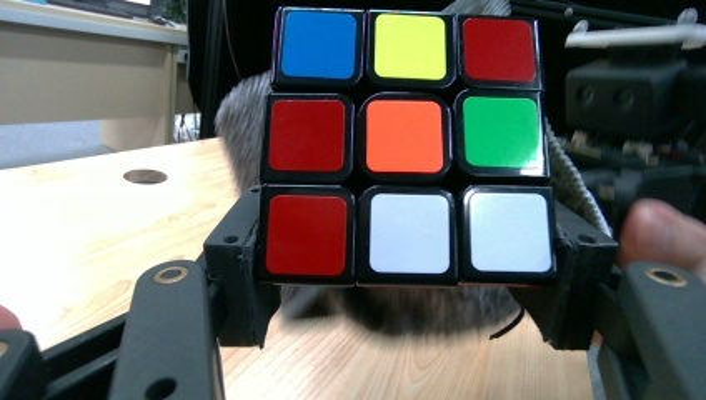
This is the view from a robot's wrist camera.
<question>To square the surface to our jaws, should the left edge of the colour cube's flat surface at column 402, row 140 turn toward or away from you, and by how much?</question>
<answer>turn it toward me by 1 deg</answer>
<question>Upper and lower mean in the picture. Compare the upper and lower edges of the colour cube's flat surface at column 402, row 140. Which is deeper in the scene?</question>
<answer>upper</answer>
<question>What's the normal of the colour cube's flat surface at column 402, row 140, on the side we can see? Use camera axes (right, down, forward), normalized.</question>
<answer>(-0.02, -0.11, -0.99)</answer>
